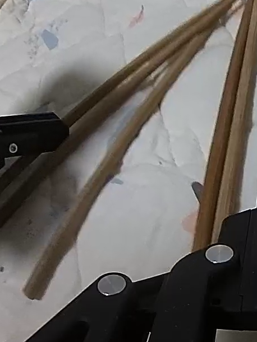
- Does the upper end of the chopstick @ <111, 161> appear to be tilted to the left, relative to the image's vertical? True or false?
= False.
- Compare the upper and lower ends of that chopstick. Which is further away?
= Upper.
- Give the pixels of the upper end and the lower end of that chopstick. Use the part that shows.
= <207, 29> and <31, 299>
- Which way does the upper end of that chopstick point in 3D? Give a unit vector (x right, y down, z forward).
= (0.52, -0.80, 0.31)
